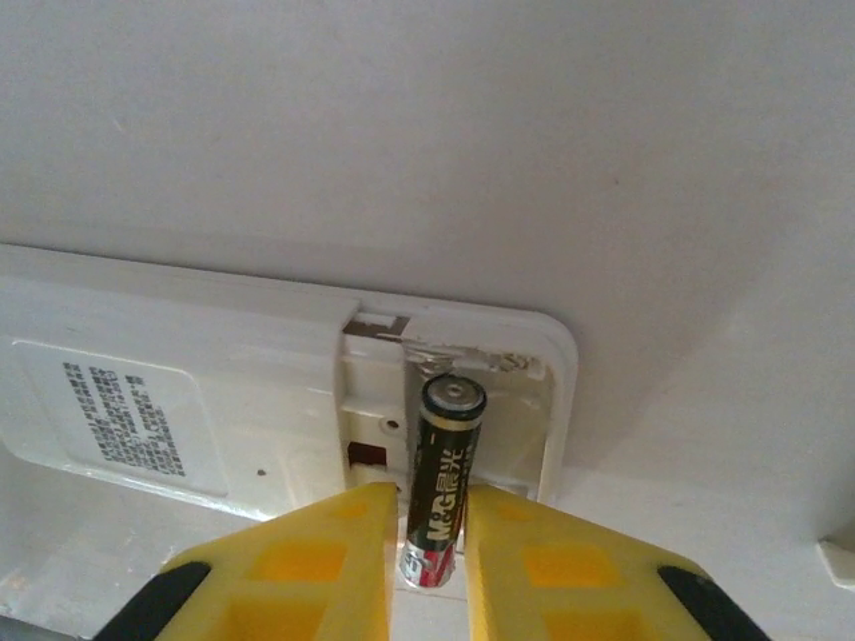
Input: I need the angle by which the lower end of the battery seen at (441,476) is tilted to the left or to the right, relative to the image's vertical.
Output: 8 degrees left
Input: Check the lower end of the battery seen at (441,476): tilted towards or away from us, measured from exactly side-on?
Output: away
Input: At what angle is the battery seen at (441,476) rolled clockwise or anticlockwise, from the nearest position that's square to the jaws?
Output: 5 degrees clockwise
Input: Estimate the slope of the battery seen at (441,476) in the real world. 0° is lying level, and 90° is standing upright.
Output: 3 degrees
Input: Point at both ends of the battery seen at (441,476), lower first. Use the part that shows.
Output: (424,588) and (456,375)
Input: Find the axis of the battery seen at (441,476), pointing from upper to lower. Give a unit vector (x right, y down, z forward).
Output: x=-0.10, y=0.88, z=0.46
